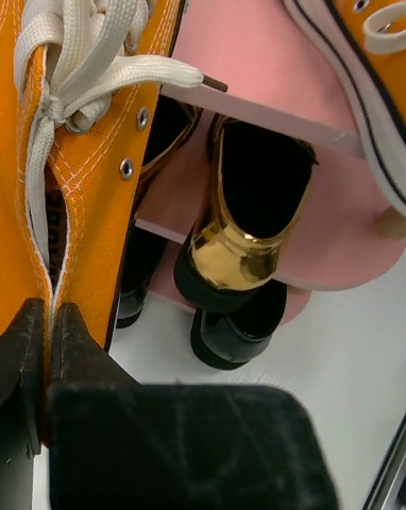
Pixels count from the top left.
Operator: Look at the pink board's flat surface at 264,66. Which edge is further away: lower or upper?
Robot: the upper edge
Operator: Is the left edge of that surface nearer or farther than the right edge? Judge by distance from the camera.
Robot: nearer
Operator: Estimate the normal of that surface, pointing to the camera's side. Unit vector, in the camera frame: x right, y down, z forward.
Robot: (0.28, -0.39, -0.87)
